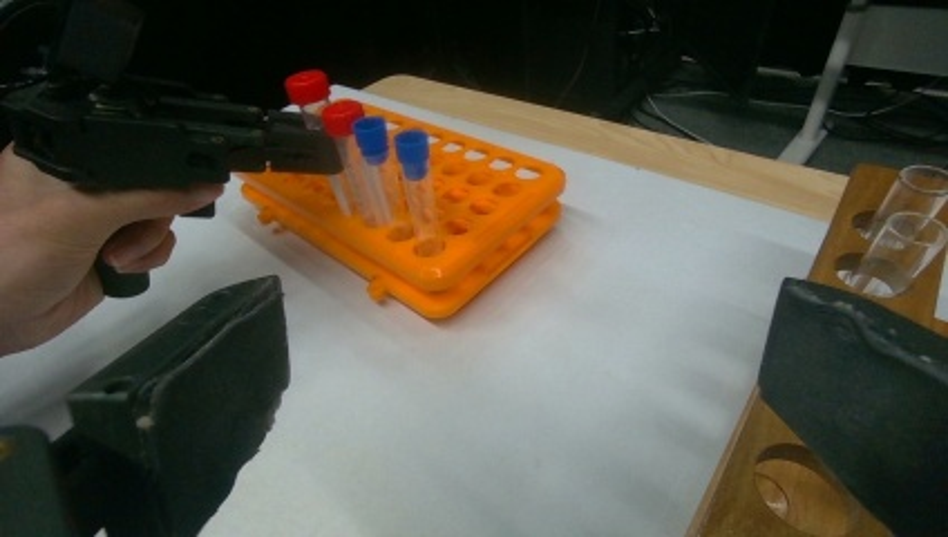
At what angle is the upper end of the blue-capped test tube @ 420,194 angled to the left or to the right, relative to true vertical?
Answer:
To the right by 2°.
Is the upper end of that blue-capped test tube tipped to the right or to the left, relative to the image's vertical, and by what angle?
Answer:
To the left by 11°.
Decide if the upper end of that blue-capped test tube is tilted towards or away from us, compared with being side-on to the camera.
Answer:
Towards us.
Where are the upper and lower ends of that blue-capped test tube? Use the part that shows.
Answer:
408,130 and 432,255
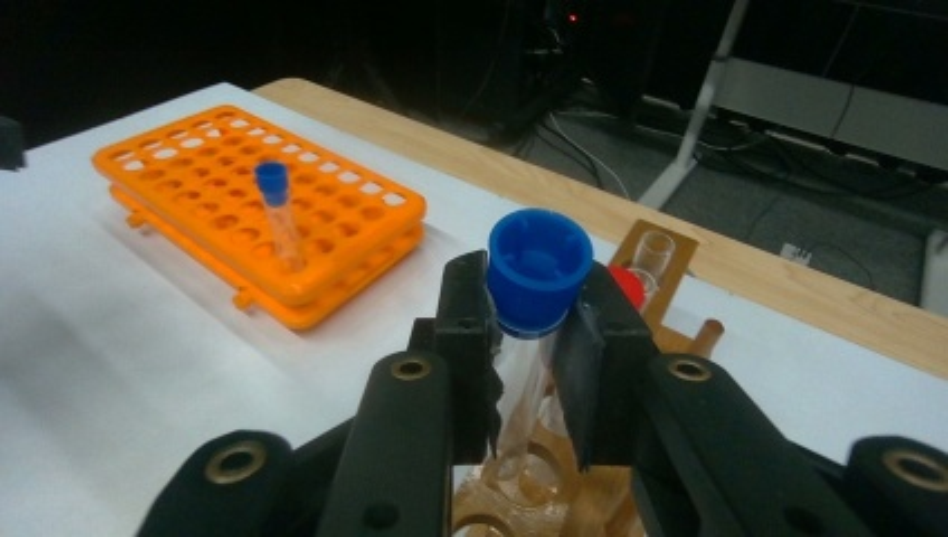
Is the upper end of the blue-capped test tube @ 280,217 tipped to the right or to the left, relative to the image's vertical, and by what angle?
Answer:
To the left by 13°.
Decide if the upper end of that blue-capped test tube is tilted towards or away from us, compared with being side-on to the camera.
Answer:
Towards us.
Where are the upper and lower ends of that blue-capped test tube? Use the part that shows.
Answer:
268,161 and 293,271
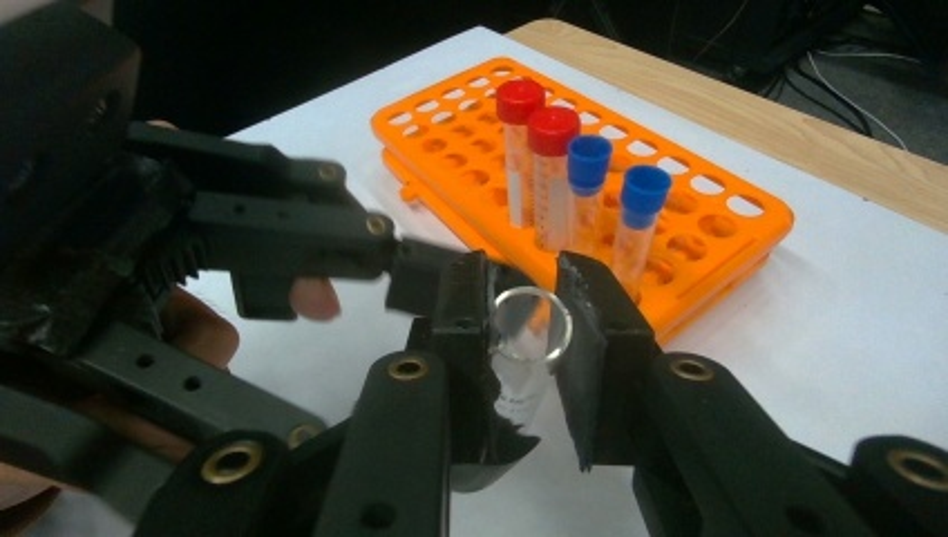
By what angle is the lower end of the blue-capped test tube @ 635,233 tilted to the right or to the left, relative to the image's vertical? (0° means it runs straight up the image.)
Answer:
To the left by 11°.
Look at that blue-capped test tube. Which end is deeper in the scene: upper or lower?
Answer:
The lower end.
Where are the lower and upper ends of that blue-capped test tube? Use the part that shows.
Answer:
622,298 and 648,166
